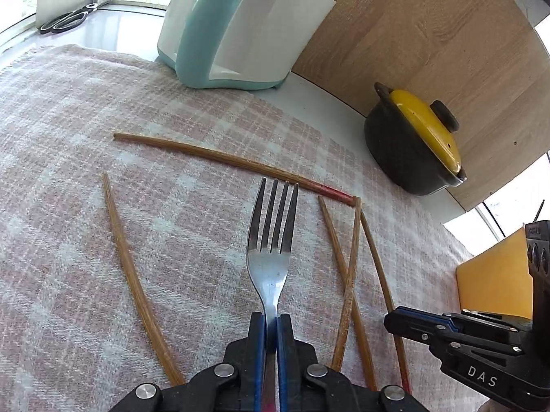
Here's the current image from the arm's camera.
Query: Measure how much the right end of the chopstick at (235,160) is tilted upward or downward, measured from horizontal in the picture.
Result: 16 deg down.
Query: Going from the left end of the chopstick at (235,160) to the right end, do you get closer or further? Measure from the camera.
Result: Further.
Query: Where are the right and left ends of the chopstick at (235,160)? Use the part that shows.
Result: (355,201) and (113,134)
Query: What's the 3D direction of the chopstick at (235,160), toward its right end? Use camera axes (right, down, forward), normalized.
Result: (0.90, 0.25, 0.36)
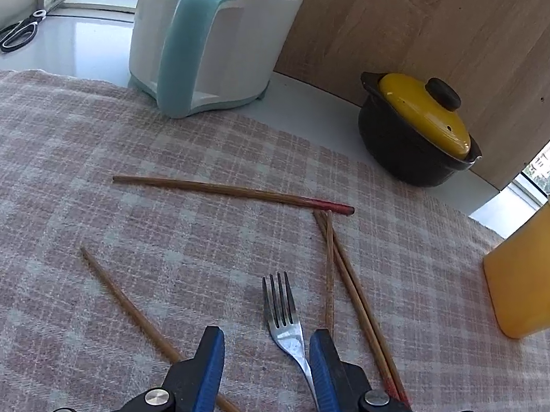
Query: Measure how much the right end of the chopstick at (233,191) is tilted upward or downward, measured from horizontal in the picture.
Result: 8 deg down.
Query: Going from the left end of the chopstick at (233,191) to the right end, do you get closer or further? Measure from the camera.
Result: Further.
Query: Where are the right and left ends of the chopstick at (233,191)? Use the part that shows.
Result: (354,211) and (112,177)
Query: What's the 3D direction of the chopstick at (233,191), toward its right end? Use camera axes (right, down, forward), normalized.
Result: (0.94, 0.14, 0.32)
